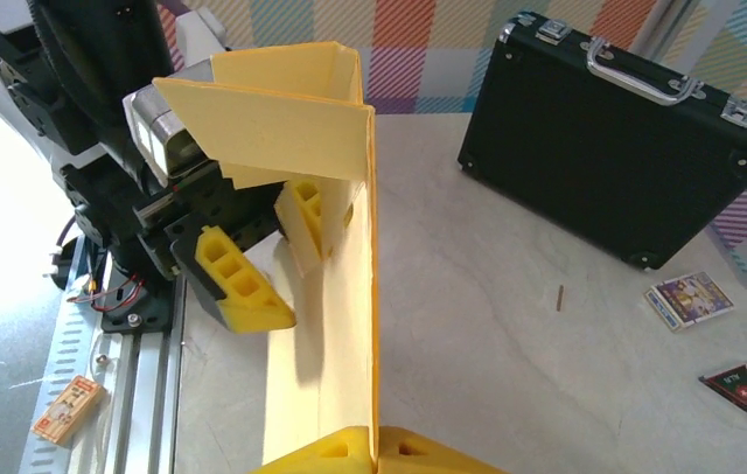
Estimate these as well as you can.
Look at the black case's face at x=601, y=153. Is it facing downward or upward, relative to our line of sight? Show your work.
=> Normal (right, down, forward): (-0.59, 0.61, -0.53)
Result: Down
